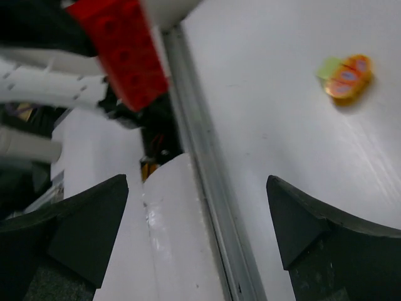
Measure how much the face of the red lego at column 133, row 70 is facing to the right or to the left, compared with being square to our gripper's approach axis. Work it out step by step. Normal (right, down, forward): x=0.39, y=0.74, z=-0.54
Fingers: x=0.02, y=-0.77, z=0.64
Result: right by 24°
